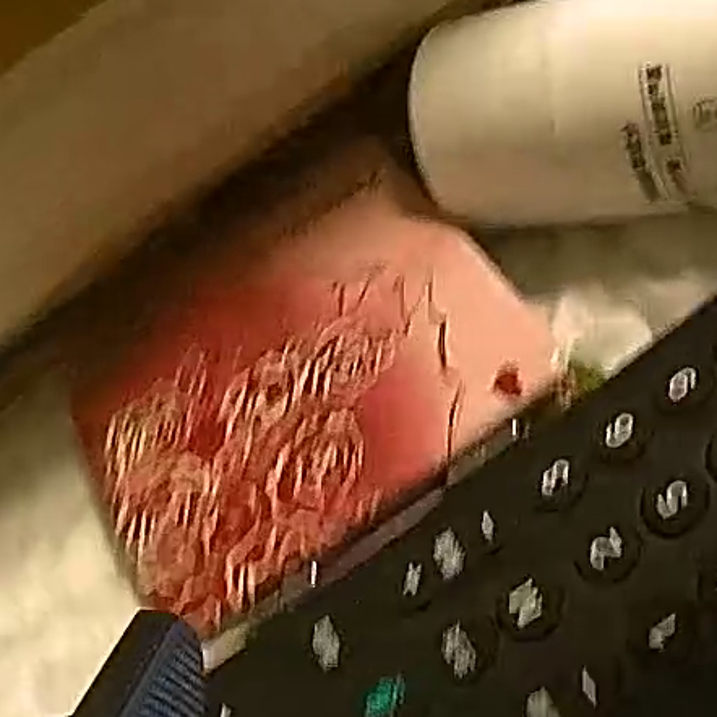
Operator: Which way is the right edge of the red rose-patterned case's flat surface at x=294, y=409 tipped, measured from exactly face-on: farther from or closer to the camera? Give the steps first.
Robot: Normal (right, down, forward): (-0.43, -0.42, -0.80)
Result: closer
